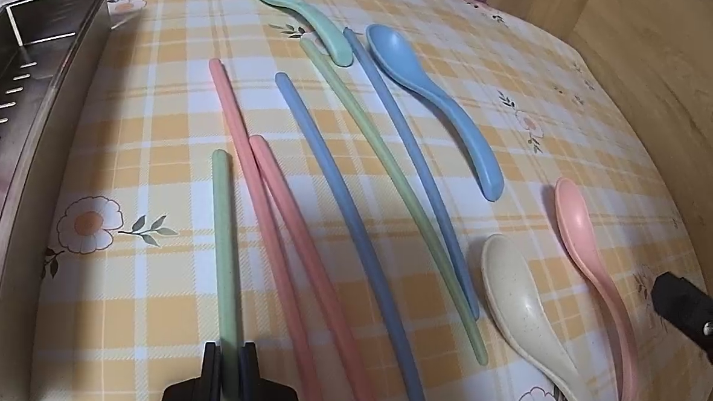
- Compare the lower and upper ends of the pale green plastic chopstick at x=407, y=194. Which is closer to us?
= Lower
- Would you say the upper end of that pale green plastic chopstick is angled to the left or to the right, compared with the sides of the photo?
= Left
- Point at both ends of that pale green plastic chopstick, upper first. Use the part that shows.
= x=302, y=38 and x=484, y=365
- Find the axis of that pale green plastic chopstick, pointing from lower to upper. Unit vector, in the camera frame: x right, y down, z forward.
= x=-0.40, y=-0.80, z=0.44
